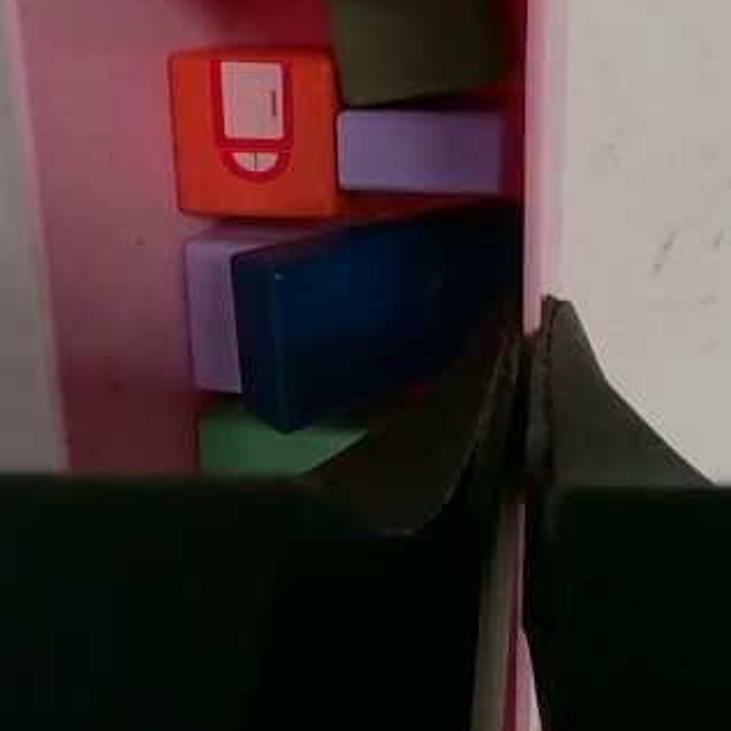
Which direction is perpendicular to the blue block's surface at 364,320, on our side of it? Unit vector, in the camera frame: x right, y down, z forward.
[0.42, 0.26, -0.87]
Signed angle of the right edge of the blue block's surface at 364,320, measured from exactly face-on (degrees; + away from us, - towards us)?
25
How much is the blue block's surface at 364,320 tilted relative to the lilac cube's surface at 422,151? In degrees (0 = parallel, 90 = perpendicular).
37 degrees
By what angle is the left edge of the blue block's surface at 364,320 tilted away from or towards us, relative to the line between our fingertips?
37 degrees towards us
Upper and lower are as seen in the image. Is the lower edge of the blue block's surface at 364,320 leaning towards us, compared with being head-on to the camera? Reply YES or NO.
NO
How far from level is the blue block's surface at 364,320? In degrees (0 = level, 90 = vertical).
1 degree
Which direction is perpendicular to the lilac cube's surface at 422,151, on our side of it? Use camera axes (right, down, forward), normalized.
[-0.21, 0.37, -0.91]
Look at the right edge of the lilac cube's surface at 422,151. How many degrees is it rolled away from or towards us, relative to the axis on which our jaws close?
0 degrees
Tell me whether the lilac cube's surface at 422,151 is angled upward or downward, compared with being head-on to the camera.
downward
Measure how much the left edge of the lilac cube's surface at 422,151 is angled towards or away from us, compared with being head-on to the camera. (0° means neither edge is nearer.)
9 degrees away from us
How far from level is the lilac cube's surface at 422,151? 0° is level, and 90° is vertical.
37 degrees
